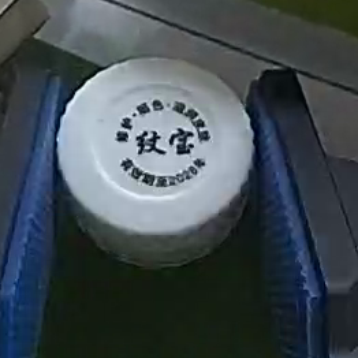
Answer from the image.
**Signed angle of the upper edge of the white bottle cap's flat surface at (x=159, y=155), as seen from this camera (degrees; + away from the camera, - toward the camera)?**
16

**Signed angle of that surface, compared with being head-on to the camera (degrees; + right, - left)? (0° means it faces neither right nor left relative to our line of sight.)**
-2

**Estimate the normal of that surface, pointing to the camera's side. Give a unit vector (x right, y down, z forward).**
x=-0.02, y=-0.25, z=-0.97

